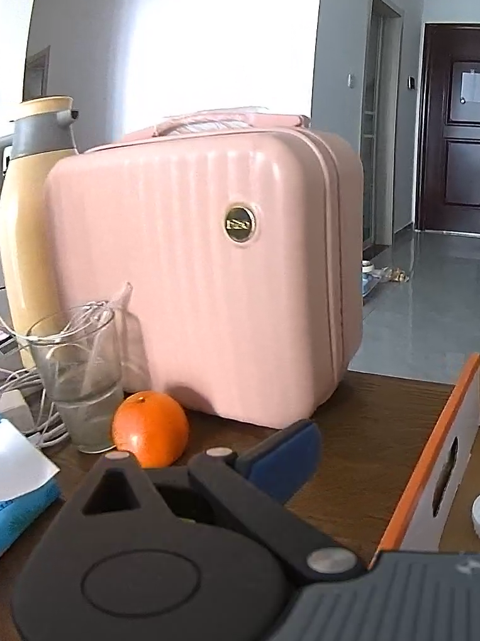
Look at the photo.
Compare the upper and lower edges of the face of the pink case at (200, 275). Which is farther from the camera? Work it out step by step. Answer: Normal (right, down, forward): [-0.50, 0.38, -0.78]
Result: lower
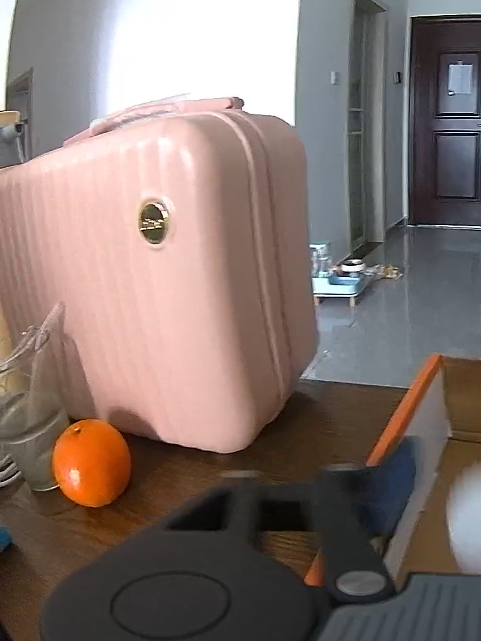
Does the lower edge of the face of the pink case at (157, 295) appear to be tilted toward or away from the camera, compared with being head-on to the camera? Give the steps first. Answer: Normal (right, down, forward): [-0.47, 0.40, -0.79]
Result: away
